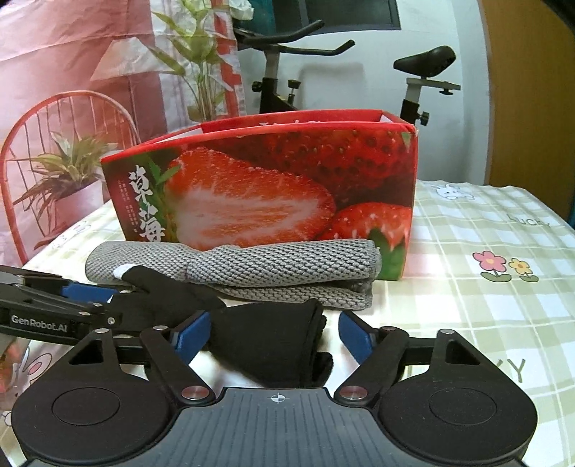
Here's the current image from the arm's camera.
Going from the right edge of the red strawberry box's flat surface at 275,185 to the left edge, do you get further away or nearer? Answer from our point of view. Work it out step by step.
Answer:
Normal (right, down, forward): (-0.26, 0.48, -0.84)
Result: Further away
